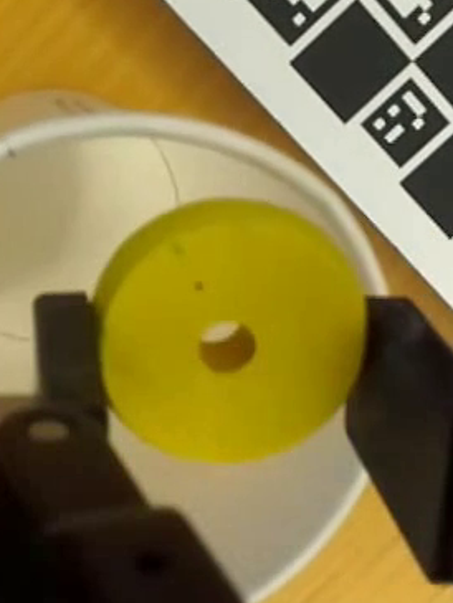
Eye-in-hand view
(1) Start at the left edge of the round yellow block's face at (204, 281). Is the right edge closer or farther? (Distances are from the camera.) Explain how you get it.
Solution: Normal (right, down, forward): (0.20, 0.29, -0.93)
Result: Farther.
